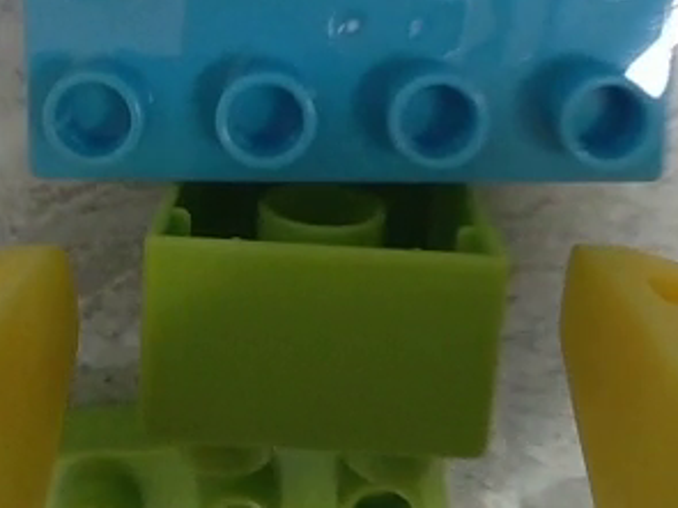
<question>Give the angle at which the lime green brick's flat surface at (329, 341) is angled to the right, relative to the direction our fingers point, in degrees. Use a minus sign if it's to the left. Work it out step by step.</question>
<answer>Normal (right, down, forward): [0.00, 0.41, -0.91]
Fingers: [-0.02, -0.69, 0.72]
Result: -1</answer>
